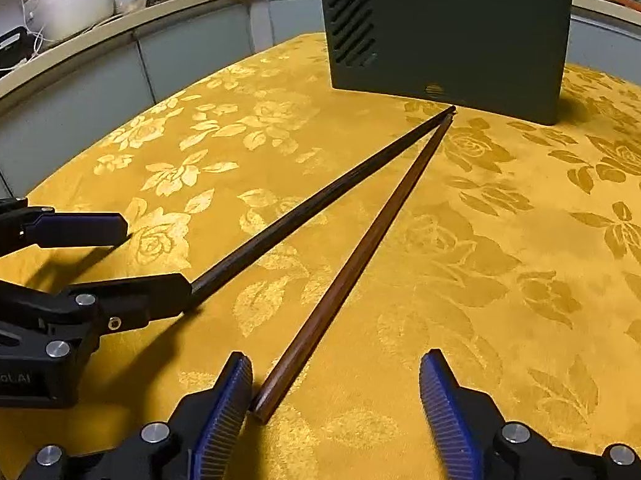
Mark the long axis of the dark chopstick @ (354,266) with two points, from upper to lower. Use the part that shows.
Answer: (451,113) and (255,418)
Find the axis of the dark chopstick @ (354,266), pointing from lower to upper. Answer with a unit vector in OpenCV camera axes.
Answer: [0.47, -0.61, 0.63]
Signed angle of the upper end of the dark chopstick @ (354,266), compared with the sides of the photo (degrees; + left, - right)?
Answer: -33
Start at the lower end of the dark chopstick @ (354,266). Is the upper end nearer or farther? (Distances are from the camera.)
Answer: farther
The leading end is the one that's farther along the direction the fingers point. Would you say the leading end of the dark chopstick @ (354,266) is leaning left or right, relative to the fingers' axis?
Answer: right
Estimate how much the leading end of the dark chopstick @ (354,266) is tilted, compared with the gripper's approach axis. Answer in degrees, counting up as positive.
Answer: 32
